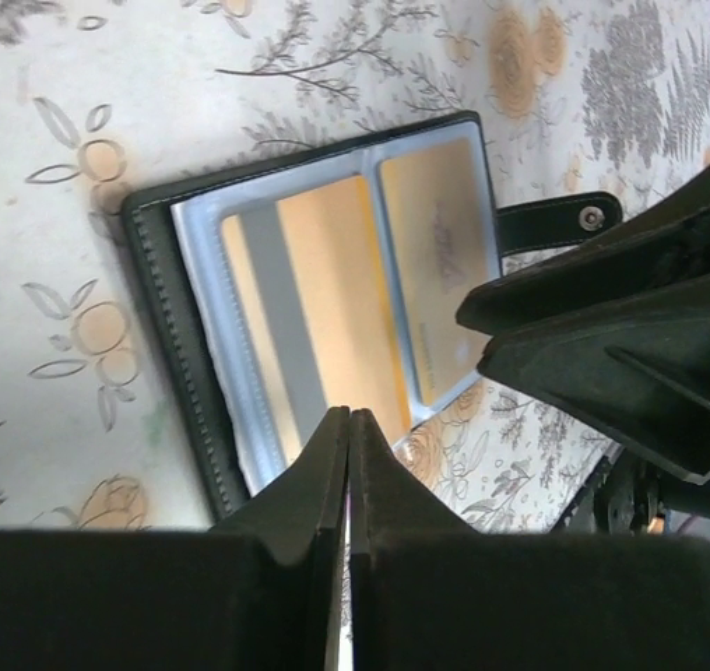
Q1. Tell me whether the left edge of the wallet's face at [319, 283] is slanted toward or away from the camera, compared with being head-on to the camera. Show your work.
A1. Normal (right, down, forward): x=0.76, y=0.03, z=-0.65
Result: toward the camera

